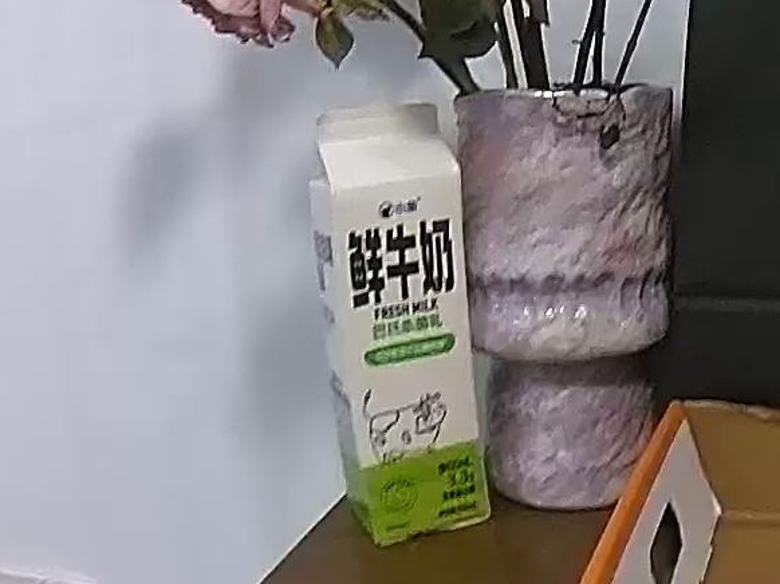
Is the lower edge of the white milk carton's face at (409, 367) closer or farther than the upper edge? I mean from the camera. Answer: farther
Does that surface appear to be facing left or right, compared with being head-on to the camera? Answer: right
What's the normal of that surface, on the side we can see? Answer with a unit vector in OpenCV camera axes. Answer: x=0.23, y=0.15, z=-0.96
